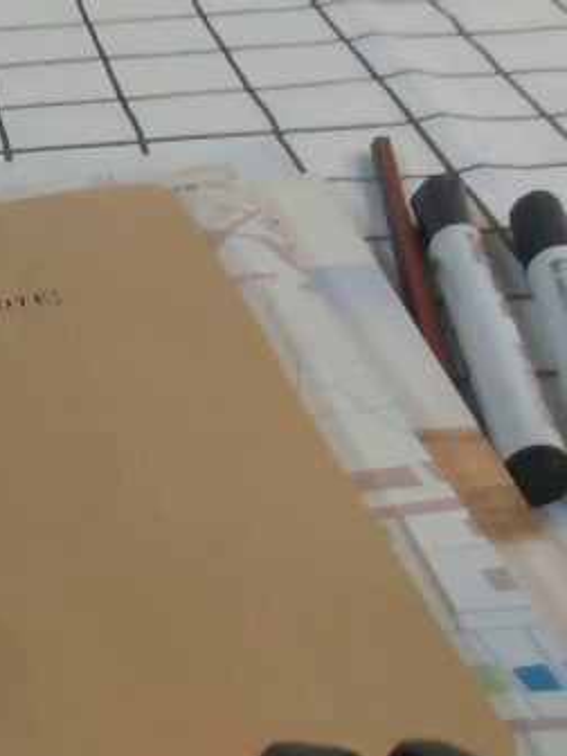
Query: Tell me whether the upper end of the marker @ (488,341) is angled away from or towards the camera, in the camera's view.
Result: Away from the camera
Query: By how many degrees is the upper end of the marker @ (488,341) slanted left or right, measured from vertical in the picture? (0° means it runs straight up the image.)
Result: Left by 20 degrees
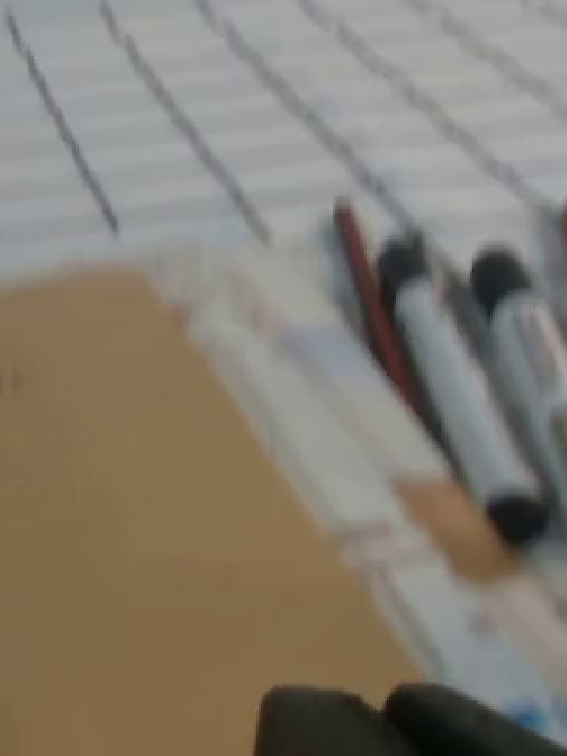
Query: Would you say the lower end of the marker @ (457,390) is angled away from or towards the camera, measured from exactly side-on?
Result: Towards the camera
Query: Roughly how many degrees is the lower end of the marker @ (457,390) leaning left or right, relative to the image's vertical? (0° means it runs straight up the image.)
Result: Right by 26 degrees
